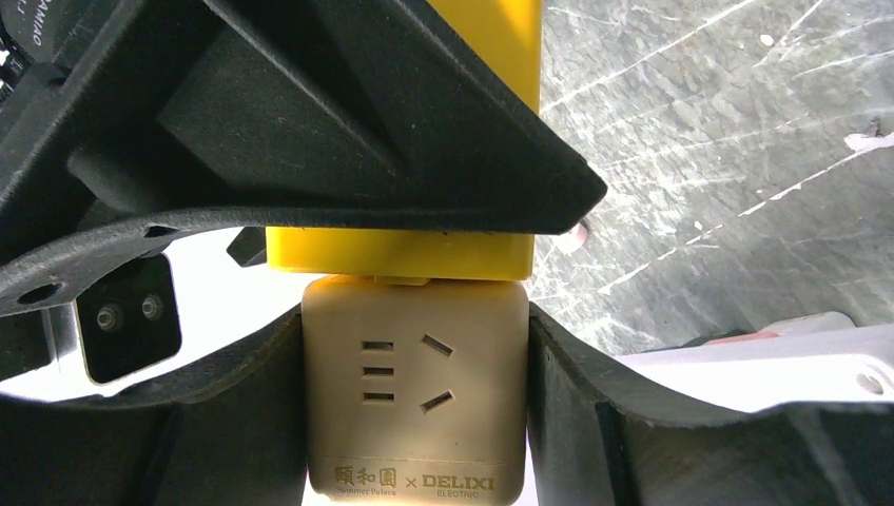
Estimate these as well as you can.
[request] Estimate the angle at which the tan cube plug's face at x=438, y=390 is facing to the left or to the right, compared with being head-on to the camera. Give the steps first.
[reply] Normal (right, down, forward): (-0.07, 0.08, -0.99)
Result: left by 5°
